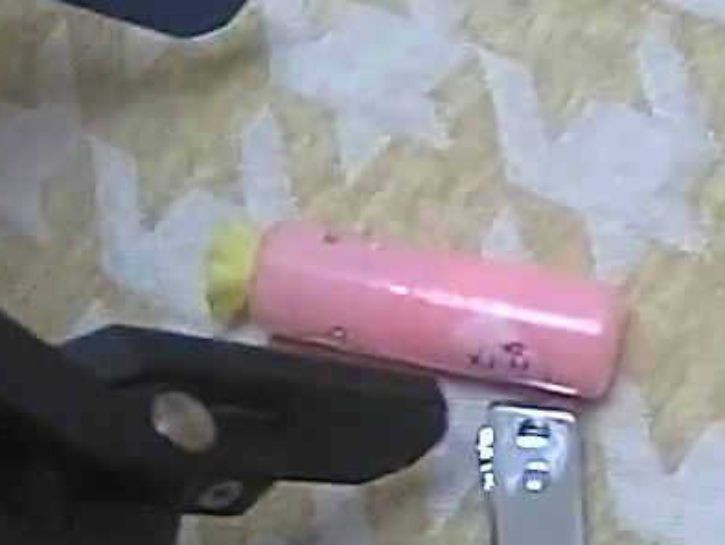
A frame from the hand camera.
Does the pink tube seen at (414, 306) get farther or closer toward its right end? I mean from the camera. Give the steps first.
Ends: right (619, 355); left (210, 258)
Axis, left to right (right, down, forward): x=0.95, y=0.22, z=-0.20
Result: closer
